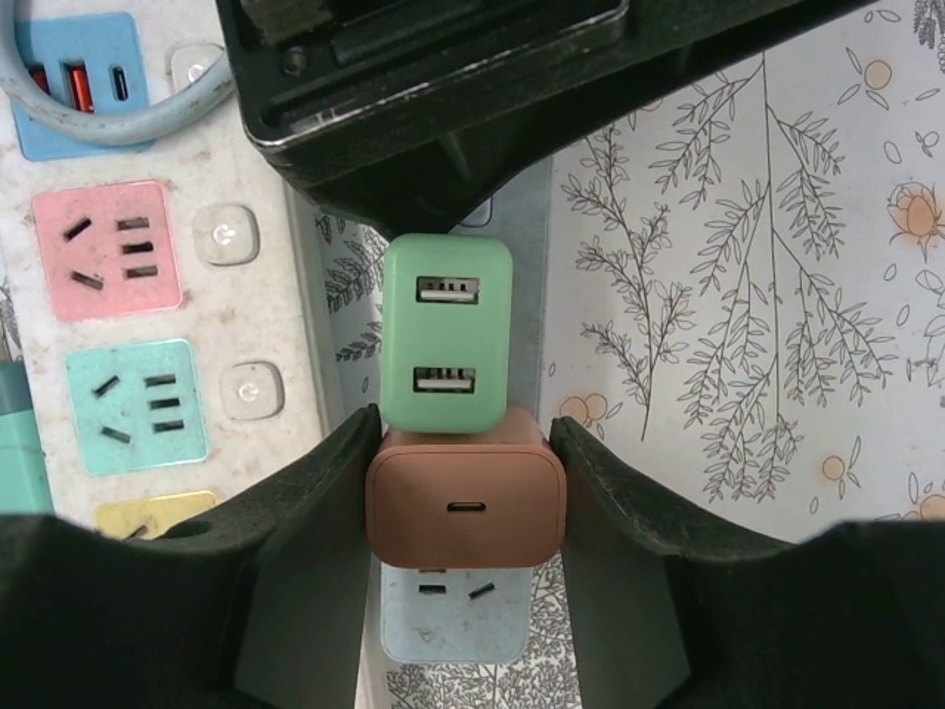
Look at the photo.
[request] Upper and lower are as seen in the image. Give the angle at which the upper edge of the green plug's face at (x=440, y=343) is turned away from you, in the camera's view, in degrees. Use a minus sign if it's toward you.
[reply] -6
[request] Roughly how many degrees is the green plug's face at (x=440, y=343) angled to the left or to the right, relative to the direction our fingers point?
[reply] 4 deg to the right
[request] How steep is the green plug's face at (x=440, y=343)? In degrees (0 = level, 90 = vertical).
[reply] 2 deg
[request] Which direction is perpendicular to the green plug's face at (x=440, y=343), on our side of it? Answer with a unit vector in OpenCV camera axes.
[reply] (0.04, 0.12, -0.99)
